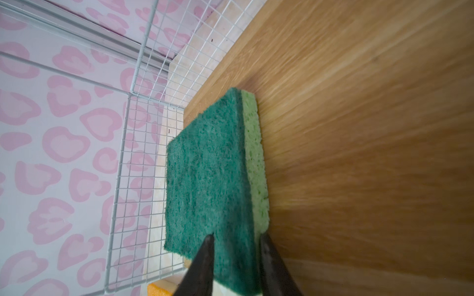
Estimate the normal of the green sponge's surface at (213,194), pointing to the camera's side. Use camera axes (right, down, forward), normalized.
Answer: x=-0.77, y=-0.13, z=-0.62
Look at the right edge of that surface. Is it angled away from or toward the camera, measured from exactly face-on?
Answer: toward
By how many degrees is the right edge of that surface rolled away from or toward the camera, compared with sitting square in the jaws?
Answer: toward by 52 deg
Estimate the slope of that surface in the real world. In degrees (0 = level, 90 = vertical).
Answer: 1 deg
